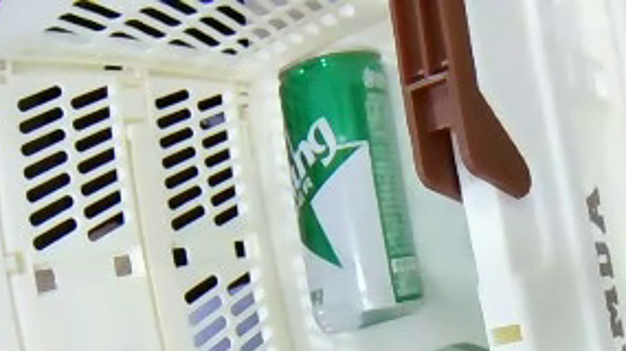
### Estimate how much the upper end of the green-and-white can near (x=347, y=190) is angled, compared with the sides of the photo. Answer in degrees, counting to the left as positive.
8

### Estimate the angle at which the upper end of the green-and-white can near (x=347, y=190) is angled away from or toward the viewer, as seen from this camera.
8 deg away.

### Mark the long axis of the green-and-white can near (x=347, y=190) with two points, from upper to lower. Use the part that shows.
(x=330, y=54) and (x=370, y=326)

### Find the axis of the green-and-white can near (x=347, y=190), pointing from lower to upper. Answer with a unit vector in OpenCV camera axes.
[-0.17, -0.97, 0.16]

